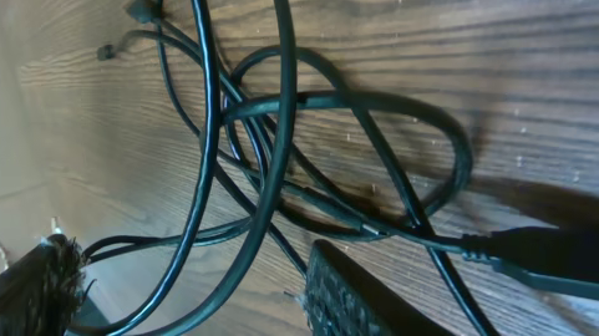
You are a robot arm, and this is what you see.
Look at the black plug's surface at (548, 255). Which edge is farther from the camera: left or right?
left
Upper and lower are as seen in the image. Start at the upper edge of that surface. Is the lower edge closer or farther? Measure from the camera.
closer
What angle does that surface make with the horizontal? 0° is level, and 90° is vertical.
56 degrees
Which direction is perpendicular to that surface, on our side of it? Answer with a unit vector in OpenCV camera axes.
(-0.49, -0.58, -0.66)
